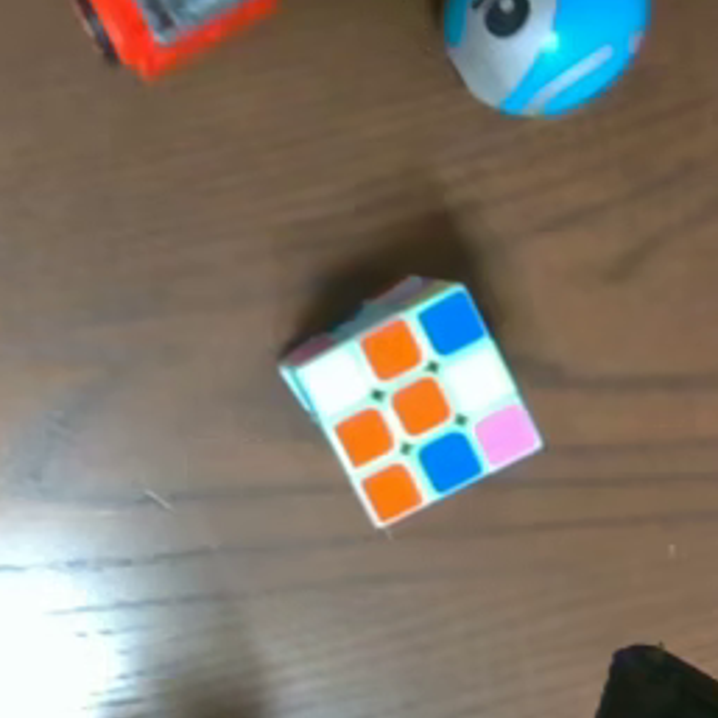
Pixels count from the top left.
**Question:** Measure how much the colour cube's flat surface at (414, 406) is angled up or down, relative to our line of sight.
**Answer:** down by 9°

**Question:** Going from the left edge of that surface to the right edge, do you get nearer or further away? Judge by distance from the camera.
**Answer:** further away

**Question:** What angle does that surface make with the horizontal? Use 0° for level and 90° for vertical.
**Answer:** 0°

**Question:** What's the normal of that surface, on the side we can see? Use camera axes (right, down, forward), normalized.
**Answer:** (0.16, 0.10, -0.98)

